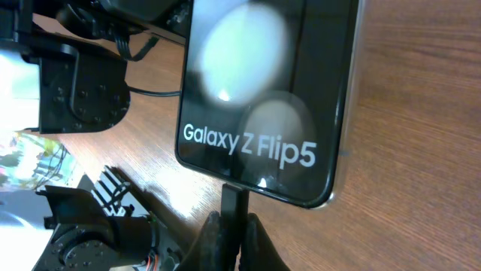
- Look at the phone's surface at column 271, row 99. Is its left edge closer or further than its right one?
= further
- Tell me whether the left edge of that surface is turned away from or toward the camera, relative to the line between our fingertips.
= away
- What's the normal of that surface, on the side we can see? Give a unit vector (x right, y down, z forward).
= x=-0.64, y=-0.04, z=-0.76
